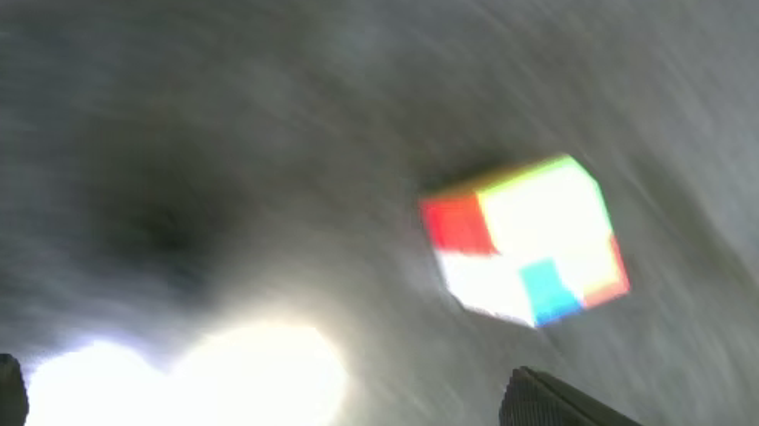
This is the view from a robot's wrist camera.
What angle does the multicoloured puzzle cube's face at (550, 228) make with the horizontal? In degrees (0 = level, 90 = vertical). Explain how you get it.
Normal (right, down, forward): [0.37, -0.01, -0.93]
Up: [0.40, -0.05, -0.91]
Result: 3°
